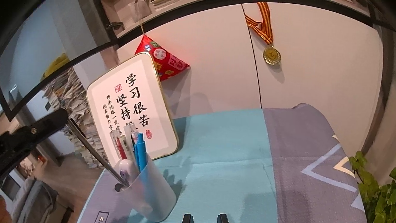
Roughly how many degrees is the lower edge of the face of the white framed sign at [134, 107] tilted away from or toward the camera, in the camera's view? 1 degree away
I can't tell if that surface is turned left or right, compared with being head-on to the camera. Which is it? left
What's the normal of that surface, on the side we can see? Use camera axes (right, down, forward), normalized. (-0.09, 0.03, -1.00)
